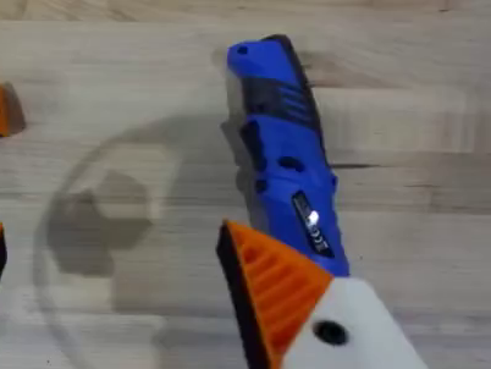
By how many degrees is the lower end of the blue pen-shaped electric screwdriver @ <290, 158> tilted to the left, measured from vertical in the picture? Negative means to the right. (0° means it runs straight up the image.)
-14

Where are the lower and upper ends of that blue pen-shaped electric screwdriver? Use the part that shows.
<320, 280> and <260, 35>

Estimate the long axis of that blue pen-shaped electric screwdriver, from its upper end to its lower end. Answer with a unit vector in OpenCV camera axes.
(0.24, 0.97, 0.02)

